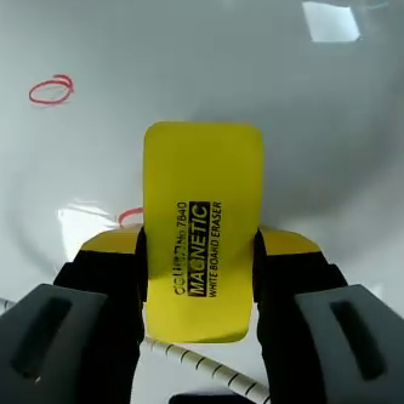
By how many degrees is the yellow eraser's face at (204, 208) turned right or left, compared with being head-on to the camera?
Right by 4°.

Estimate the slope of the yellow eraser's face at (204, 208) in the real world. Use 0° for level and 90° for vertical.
8°.

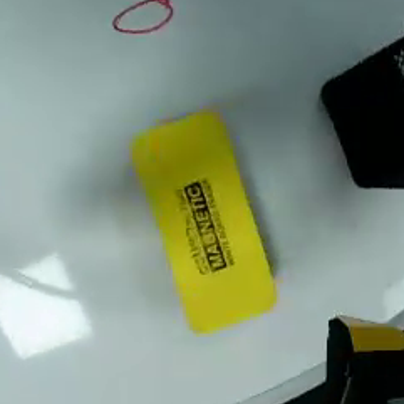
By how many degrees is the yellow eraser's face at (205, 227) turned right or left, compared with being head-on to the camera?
Right by 7°.

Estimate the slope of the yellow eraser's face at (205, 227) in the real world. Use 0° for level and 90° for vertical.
2°.

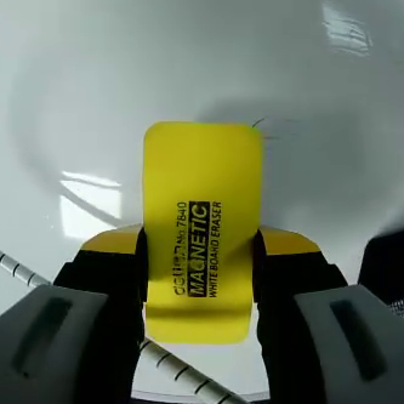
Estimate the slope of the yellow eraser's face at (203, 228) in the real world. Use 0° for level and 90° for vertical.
1°.

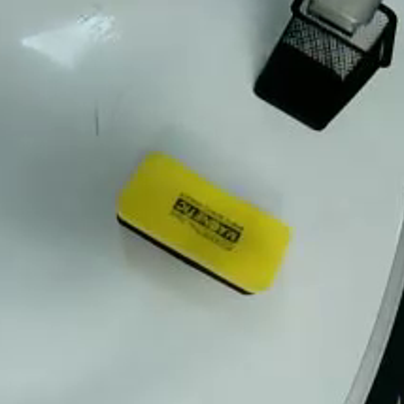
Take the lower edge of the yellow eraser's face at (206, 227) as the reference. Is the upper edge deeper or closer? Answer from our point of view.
Deeper.

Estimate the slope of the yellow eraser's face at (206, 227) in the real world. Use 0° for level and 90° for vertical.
1°.

